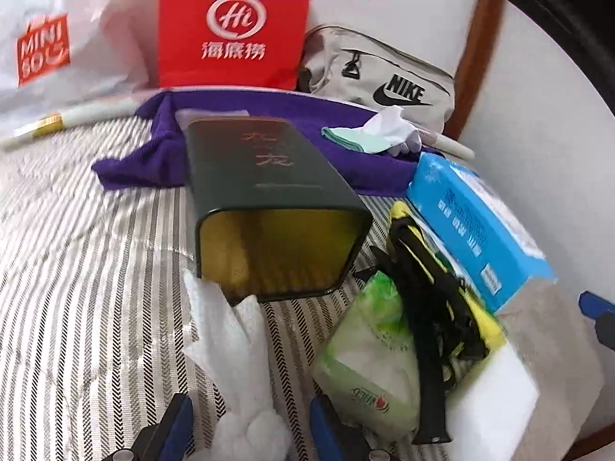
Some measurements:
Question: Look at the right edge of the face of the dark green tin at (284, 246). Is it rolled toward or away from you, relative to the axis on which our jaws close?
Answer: Away from me

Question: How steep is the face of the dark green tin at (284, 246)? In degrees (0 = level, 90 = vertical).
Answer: 89 deg

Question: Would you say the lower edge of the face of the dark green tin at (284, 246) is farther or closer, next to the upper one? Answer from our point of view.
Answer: Farther

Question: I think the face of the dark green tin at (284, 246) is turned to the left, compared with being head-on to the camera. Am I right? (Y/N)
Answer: N

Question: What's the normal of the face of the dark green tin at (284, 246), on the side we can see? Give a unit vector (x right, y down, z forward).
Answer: [0.33, 0.64, -0.69]

